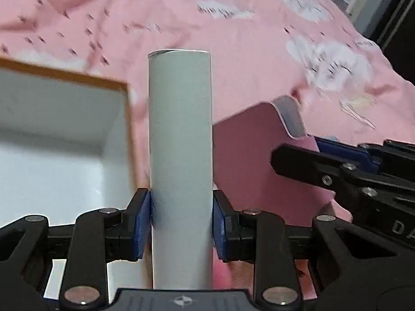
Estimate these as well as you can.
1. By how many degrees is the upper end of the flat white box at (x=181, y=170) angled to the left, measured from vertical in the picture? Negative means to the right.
2
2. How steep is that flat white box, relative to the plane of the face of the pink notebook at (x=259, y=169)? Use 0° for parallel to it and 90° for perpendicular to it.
8 degrees
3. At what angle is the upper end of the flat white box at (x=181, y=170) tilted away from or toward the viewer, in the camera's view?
6 degrees toward the viewer
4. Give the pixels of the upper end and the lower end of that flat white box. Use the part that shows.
(x=177, y=49) and (x=185, y=290)
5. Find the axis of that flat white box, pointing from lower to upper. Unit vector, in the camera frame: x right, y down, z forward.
(-0.03, -1.00, -0.05)
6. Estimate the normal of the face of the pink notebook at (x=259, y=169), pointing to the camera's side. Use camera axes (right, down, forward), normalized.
(-0.58, 0.19, -0.79)
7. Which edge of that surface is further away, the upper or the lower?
the lower edge
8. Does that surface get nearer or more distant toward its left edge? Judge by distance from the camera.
more distant
